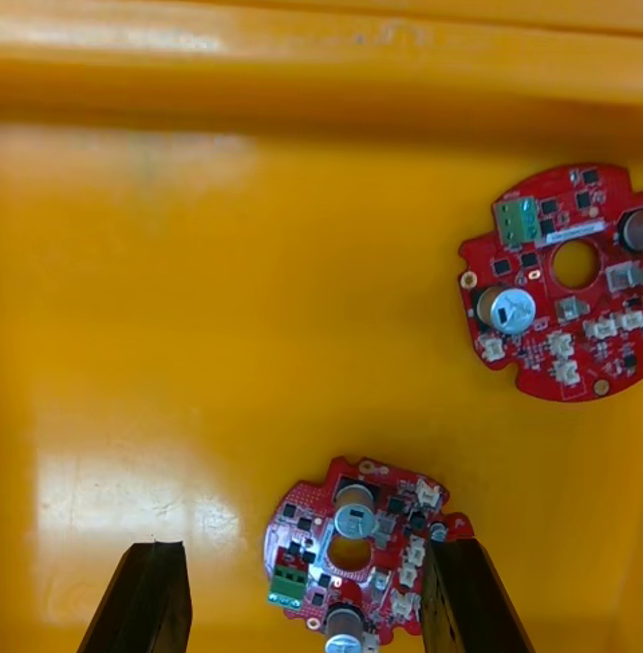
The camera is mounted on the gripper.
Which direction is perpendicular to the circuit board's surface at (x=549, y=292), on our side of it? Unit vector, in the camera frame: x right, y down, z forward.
[0.07, 0.14, -0.99]
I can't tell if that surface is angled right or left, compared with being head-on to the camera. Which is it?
Right
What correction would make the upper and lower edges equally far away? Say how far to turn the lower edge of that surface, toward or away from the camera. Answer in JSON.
{"turn": "toward", "degrees": 5}
